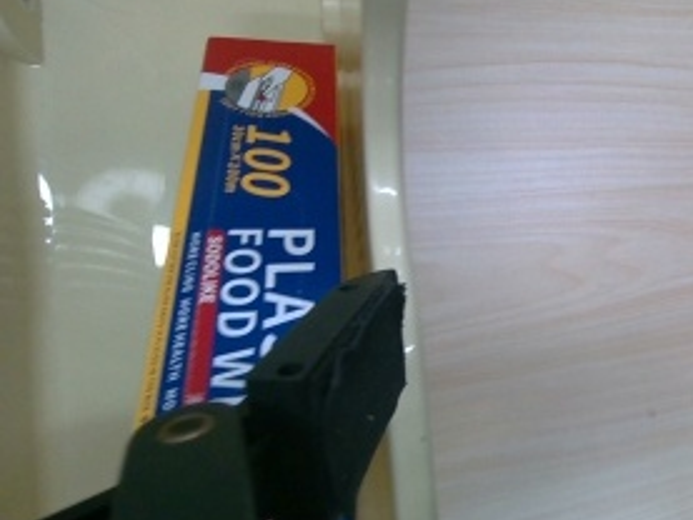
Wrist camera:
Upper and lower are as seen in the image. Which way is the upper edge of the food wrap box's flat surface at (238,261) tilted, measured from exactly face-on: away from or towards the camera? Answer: away from the camera
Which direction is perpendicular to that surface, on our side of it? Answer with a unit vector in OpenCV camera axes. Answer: (-0.06, -0.46, -0.89)
